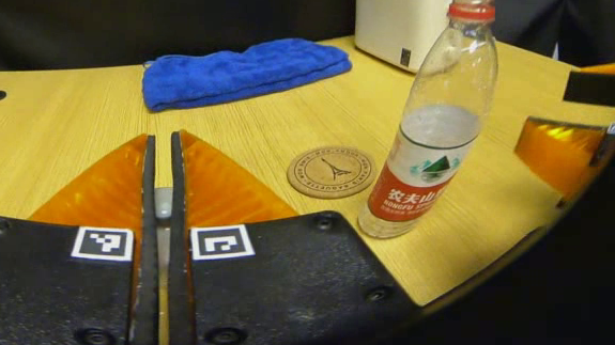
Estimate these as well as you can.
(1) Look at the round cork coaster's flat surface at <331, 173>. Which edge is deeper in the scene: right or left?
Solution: right
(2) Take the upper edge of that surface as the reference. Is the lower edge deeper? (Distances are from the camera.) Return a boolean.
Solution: false
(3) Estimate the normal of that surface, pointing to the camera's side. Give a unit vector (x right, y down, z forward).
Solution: [0.07, -0.73, -0.68]
